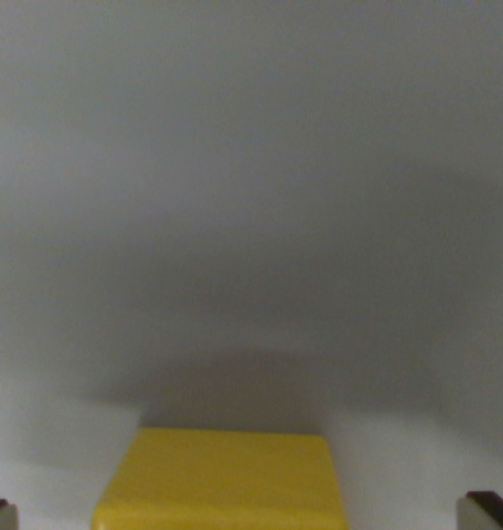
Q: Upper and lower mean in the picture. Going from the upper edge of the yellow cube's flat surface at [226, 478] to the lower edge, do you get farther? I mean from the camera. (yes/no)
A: no
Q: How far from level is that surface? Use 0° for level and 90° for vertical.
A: 88°
